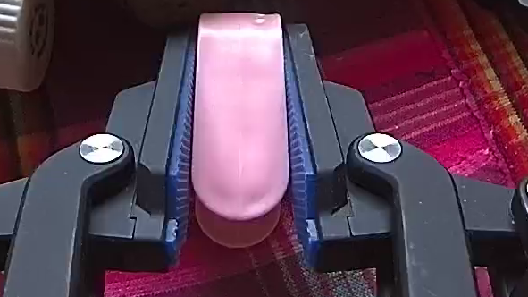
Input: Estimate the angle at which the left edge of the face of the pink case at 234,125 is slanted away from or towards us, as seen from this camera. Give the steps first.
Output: Normal (right, down, forward): (0.10, -0.32, -0.94)
Result: towards us by 4 degrees
